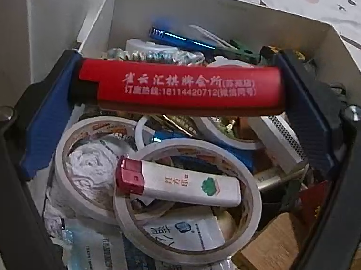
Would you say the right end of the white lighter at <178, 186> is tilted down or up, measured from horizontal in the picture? down
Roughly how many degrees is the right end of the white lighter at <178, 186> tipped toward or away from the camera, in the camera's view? 24° away
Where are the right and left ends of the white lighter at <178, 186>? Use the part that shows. <242, 194> and <115, 171>
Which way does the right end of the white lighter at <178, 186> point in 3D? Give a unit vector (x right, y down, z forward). (0.90, 0.24, 0.36)
